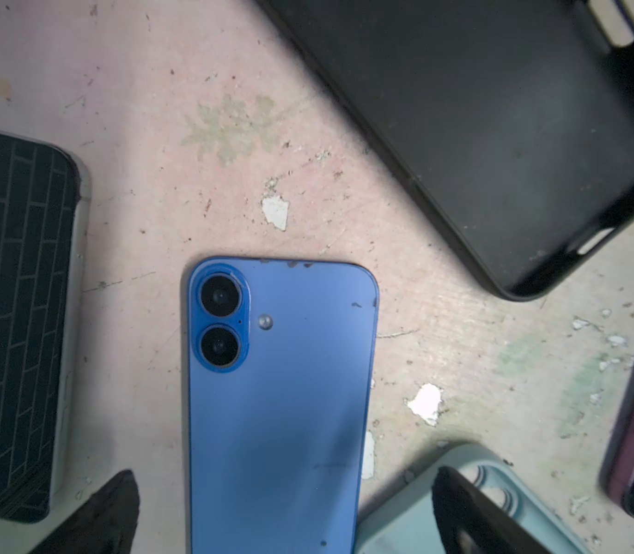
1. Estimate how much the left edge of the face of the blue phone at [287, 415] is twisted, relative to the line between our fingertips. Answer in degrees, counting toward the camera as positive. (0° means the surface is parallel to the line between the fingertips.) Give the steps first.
Normal (right, down, forward): x=0.09, y=0.12, z=-0.99
Line between the fingertips: x=0.99, y=0.00, z=0.12
Result: -2
